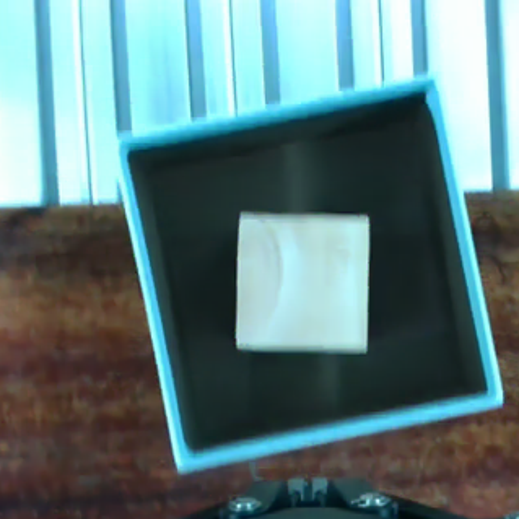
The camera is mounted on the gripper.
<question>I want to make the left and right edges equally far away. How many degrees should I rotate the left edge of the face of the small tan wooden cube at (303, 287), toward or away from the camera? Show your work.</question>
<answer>Normal (right, down, forward): [-0.07, -0.07, -0.99]
Result: Turn it toward the camera by 1 degree.</answer>
